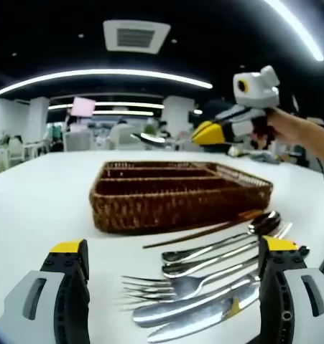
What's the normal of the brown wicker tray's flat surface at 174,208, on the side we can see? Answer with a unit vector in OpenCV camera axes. (0.26, 0.19, -0.95)
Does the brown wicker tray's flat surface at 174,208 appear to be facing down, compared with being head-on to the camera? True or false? true
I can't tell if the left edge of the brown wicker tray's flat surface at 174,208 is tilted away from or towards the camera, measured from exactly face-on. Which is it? towards
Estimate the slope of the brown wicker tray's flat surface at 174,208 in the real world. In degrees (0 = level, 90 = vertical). 87 deg
